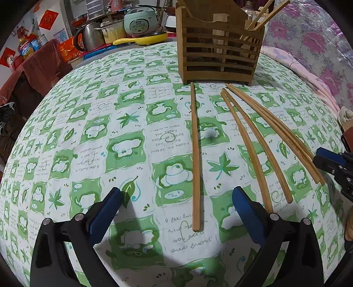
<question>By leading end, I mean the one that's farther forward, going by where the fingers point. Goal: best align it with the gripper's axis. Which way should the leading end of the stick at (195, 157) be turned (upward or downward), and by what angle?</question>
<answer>Turn it 41° downward.</answer>
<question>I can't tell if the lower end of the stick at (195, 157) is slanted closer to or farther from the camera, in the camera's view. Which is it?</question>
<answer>Closer to the camera.</answer>
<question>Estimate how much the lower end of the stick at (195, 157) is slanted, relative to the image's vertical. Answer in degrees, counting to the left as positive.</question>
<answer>-2</answer>
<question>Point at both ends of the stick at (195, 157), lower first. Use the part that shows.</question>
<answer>(195, 231) and (191, 82)</answer>
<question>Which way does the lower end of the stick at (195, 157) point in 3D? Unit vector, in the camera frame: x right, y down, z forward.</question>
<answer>(-0.05, 0.81, -0.59)</answer>
